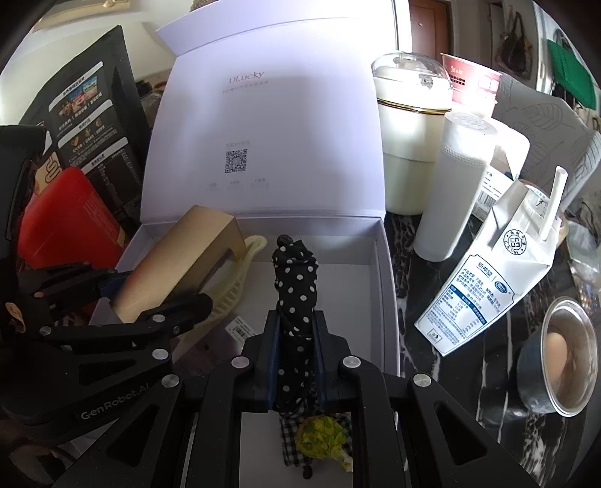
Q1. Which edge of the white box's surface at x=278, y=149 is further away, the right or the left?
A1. left

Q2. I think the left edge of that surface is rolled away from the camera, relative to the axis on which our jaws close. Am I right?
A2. yes

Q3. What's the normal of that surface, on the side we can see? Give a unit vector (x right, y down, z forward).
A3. (-0.18, 0.01, -0.98)

